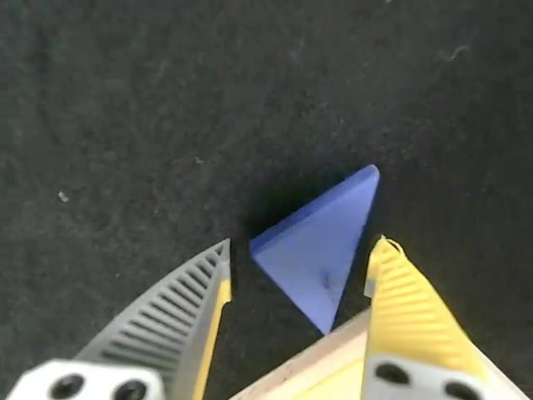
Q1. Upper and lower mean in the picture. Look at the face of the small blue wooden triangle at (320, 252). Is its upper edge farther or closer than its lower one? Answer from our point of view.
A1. Closer.

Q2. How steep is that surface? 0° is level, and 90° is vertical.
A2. 2 degrees.

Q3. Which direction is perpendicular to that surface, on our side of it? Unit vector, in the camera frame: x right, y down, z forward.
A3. [0.06, 0.46, -0.88]

